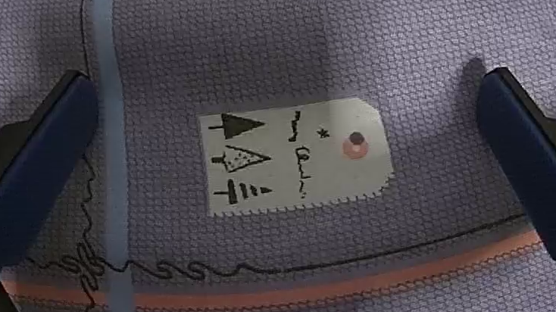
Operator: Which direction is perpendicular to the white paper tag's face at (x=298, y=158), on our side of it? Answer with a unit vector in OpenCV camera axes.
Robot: (-0.03, -0.15, -0.99)
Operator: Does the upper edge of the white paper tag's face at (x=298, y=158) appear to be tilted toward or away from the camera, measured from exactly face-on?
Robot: away
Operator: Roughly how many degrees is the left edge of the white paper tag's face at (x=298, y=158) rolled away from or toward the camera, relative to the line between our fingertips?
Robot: away by 1 degree
